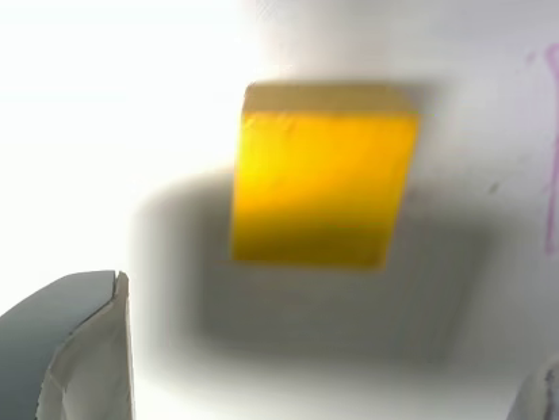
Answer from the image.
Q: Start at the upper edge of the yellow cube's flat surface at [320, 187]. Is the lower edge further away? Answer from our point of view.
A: yes
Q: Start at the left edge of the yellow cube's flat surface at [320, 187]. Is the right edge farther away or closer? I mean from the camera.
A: farther away
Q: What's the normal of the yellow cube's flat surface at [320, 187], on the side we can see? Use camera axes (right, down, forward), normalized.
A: (0.08, 0.39, -0.92)
